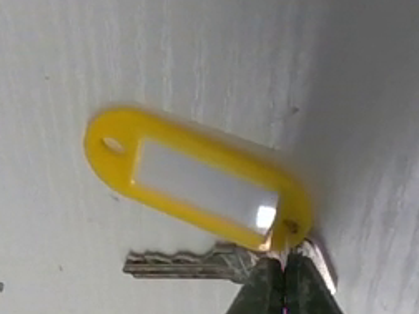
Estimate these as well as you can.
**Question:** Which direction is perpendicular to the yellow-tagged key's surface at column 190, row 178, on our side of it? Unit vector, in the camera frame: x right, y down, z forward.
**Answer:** (-0.31, 0.60, -0.74)

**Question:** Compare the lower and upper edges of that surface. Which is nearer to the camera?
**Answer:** the upper edge

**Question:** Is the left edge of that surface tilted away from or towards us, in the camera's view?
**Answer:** away from us

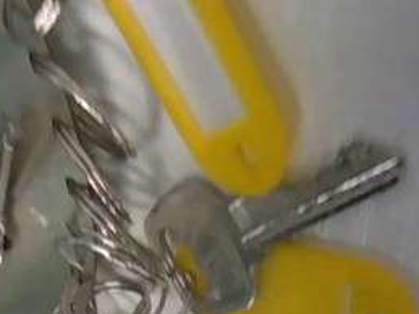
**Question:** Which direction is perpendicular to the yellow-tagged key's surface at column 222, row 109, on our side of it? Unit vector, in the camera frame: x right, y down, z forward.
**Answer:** (-0.59, 0.43, -0.69)

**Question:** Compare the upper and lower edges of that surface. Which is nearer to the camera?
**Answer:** the upper edge

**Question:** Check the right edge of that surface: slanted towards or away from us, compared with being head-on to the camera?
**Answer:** towards us

